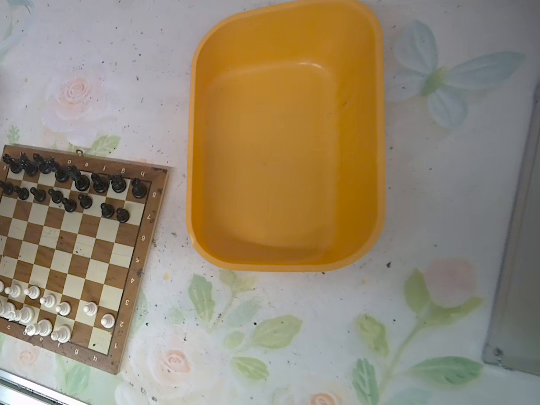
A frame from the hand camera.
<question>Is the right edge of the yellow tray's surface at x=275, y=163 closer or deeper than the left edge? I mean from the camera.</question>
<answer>deeper</answer>
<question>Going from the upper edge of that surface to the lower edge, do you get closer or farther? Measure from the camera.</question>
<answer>closer</answer>
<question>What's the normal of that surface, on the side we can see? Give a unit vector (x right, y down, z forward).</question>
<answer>(0.20, -0.31, -0.93)</answer>
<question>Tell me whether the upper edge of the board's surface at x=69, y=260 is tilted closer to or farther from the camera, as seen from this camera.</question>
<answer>farther</answer>
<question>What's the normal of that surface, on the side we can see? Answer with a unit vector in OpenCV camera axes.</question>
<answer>(0.20, -0.31, -0.93)</answer>
